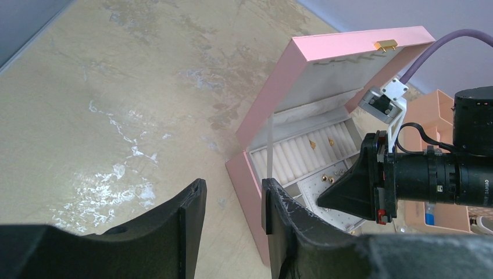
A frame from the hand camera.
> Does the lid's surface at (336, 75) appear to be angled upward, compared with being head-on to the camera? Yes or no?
No
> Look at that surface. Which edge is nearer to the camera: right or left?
Left
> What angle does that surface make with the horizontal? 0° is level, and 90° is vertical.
80 degrees
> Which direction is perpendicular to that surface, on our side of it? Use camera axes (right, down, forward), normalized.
x=0.44, y=0.85, z=-0.30
